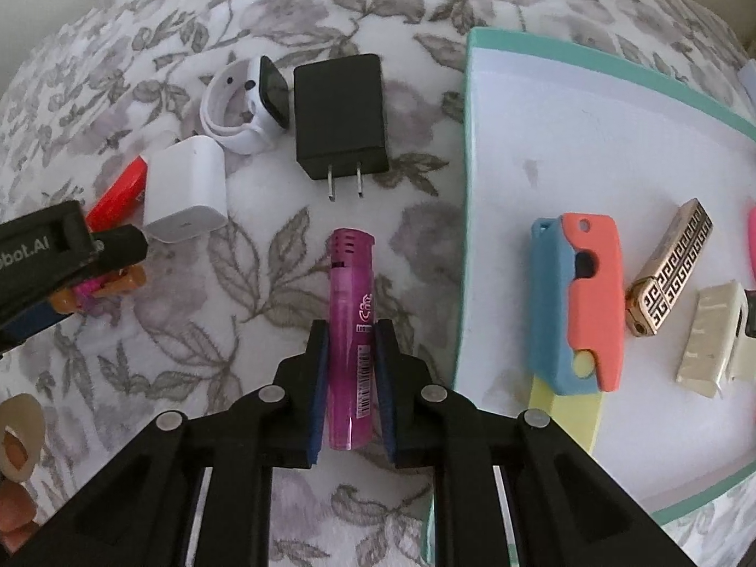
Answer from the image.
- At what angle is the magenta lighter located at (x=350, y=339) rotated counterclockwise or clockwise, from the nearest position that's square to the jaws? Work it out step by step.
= Ends: upper (x=352, y=228); lower (x=349, y=449)
Axis, lower to upper (right, down, forward): [0.00, -1.00, 0.08]
Fingers: [-0.09, -0.37, 0.92]
Result: CW by 1°
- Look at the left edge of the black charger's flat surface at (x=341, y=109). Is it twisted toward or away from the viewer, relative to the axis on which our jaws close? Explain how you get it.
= Normal (right, down, forward): [-0.09, -0.04, -1.00]
Line between the fingertips: [1.00, 0.00, 0.09]
Result: Away
